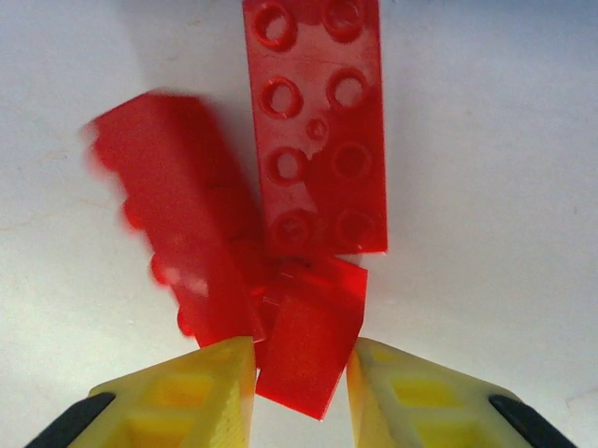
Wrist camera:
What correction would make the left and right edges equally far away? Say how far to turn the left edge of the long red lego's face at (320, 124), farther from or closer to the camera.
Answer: turn it closer to the camera by 4°
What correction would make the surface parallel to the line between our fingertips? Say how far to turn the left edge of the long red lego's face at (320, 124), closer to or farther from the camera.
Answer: turn it closer to the camera by 7°
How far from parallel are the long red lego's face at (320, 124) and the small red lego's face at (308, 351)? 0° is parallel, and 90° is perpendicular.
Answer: 2°
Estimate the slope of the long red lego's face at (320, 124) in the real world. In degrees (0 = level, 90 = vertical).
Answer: 5°
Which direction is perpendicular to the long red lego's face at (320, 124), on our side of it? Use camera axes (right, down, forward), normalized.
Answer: x=-0.12, y=0.19, z=-0.97
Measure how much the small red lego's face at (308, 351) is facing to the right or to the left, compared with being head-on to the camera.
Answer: to the left by 9°
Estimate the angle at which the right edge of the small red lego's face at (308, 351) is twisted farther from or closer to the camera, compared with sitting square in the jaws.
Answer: closer to the camera by 9°
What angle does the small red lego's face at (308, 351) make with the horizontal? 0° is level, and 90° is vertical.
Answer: 4°
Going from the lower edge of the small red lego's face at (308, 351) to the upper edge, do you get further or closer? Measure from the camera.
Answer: closer
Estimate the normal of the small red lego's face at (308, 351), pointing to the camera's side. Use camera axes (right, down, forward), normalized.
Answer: x=-0.16, y=0.17, z=-0.97
